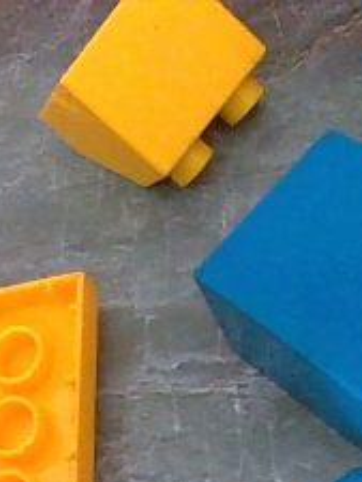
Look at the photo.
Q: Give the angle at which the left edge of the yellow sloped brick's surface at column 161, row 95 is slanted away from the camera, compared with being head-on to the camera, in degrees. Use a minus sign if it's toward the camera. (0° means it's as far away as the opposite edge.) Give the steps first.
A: Normal (right, down, forward): (0.30, -0.06, -0.95)
Result: -16
